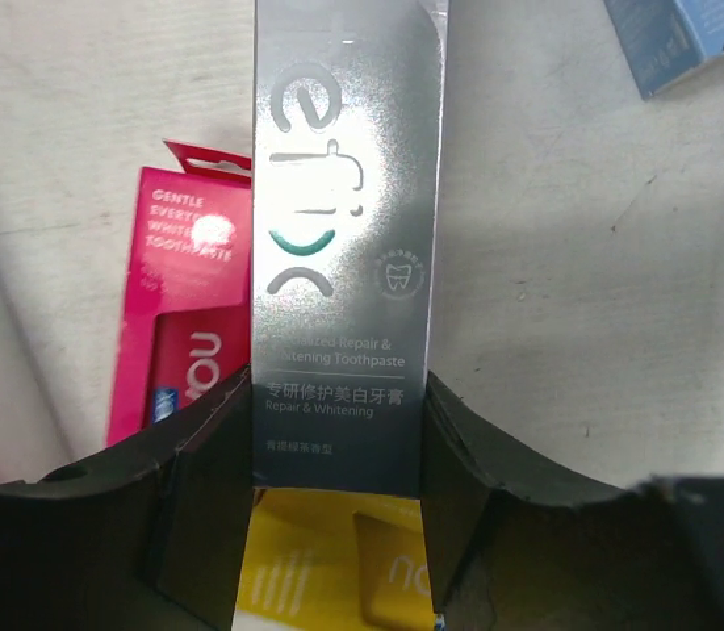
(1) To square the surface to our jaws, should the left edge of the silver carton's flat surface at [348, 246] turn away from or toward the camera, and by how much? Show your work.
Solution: Normal (right, down, forward): [-0.09, 0.10, -0.99]
Line between the fingertips: [1.00, 0.01, 0.00]
Result: Turn it 5° toward the camera.
